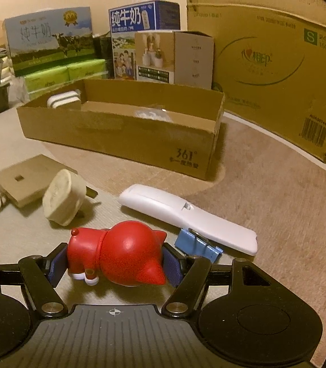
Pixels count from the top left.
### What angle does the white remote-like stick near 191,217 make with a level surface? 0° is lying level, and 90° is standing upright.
5°

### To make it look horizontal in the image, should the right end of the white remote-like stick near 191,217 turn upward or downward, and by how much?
Turn it up by 23°

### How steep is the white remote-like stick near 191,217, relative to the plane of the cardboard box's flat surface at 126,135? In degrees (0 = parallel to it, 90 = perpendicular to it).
3°

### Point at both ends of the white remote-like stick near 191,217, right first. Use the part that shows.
258,247 and 122,188

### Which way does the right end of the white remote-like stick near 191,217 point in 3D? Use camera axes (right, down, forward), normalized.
[0.92, 0.36, -0.18]

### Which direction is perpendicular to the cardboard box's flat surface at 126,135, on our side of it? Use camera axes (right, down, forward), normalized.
[-0.33, 0.59, -0.74]

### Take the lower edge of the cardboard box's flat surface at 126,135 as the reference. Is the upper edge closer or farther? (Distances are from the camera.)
Closer

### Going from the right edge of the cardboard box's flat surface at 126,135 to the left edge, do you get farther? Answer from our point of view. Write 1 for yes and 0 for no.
1

